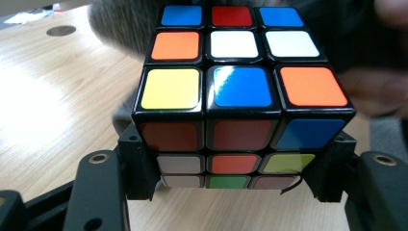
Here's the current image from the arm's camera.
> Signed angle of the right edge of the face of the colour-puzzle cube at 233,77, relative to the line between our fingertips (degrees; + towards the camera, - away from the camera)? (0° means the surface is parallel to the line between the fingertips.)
0
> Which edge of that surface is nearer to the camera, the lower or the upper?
Lower.
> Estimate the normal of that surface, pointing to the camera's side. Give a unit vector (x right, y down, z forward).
(0.00, -0.53, -0.85)
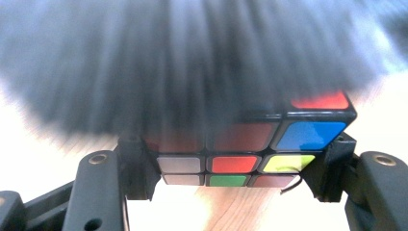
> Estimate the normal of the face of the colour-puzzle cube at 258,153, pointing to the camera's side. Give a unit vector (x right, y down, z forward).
(-0.01, 0.73, -0.68)
